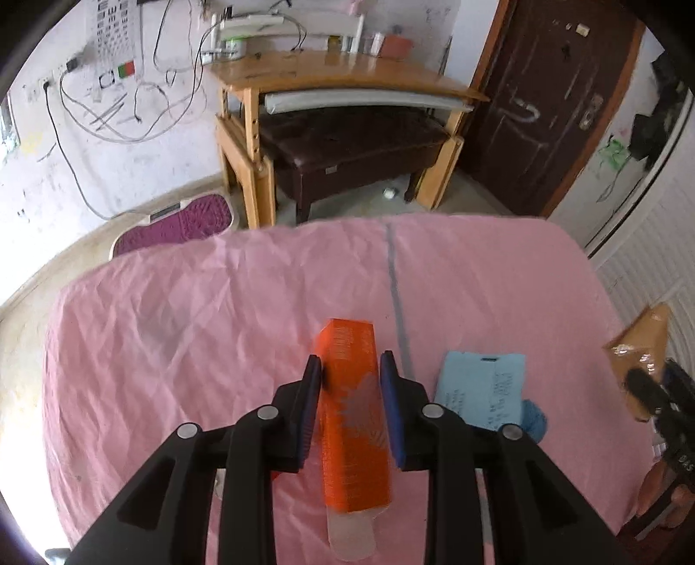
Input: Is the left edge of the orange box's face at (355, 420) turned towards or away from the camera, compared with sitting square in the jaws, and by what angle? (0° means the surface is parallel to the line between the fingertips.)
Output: 10° towards the camera
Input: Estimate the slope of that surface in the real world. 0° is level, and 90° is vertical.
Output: 3°
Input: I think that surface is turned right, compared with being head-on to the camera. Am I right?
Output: yes
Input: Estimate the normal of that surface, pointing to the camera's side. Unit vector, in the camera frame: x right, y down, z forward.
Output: [0.19, -0.58, -0.79]
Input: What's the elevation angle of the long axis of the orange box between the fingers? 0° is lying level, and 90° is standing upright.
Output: 2°
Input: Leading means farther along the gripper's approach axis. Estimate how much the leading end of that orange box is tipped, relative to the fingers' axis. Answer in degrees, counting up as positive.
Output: 43
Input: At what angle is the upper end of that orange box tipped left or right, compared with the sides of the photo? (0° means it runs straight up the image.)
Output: 4° left
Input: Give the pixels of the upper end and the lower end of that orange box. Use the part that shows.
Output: (346, 318) and (359, 511)
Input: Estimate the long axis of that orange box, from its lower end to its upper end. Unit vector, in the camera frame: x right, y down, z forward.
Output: [-0.06, -0.82, 0.57]
